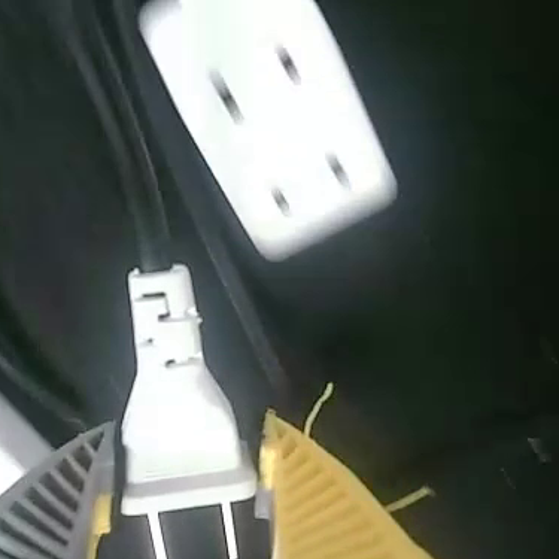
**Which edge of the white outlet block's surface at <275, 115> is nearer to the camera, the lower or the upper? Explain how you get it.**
Normal (right, down, forward): x=0.11, y=0.42, z=-0.90
Result: the upper edge

